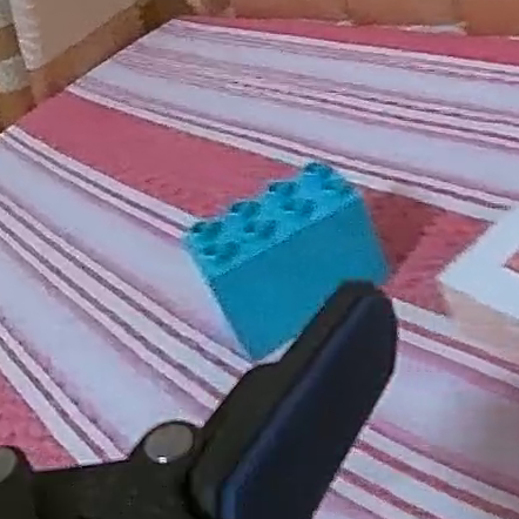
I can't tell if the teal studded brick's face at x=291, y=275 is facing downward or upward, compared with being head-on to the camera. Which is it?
downward
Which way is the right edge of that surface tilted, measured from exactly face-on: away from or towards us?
away from us
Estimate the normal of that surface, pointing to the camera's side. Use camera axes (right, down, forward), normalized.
x=0.32, y=0.45, z=-0.83
